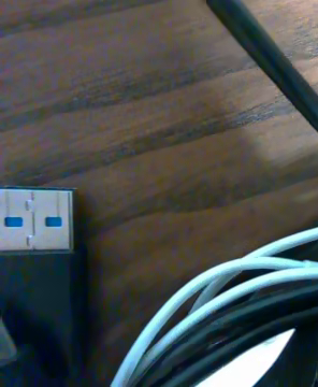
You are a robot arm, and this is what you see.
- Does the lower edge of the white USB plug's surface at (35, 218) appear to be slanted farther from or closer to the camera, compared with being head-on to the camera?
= Farther.
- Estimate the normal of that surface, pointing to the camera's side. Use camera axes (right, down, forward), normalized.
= x=-0.05, y=0.20, z=-0.98
